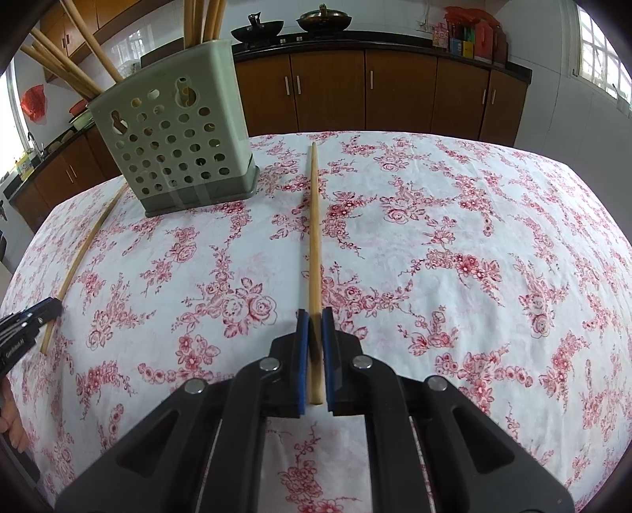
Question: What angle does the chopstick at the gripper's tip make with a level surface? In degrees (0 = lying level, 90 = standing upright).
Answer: 0 degrees

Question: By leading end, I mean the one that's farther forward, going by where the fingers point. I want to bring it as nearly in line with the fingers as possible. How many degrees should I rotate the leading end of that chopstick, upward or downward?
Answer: turn it 36 degrees down

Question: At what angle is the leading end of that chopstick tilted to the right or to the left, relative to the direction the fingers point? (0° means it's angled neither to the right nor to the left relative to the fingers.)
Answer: 1 degree left

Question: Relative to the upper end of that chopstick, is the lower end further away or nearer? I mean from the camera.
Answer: nearer

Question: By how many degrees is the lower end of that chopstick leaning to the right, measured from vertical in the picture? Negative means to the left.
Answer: 1

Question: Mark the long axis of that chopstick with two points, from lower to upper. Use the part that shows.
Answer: (317, 404) and (313, 142)

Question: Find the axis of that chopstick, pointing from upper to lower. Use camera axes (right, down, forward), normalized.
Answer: (0.01, 0.77, -0.64)

